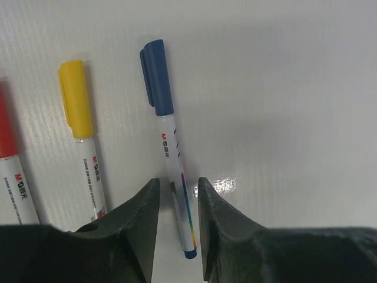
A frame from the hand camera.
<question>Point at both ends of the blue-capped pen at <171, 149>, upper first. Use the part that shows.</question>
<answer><149, 41> and <193, 258></answer>
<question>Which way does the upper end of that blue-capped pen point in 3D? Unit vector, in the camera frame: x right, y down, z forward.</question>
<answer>(-0.18, -0.96, -0.23)</answer>
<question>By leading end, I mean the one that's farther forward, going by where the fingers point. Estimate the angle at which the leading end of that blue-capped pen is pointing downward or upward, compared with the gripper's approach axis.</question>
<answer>57 degrees up</answer>
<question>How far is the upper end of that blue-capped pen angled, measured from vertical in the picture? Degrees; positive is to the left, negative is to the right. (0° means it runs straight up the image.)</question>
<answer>12</answer>
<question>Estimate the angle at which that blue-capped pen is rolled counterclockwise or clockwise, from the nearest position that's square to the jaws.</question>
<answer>12 degrees CCW</answer>
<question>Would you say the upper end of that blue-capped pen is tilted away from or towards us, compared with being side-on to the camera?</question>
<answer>towards</answer>
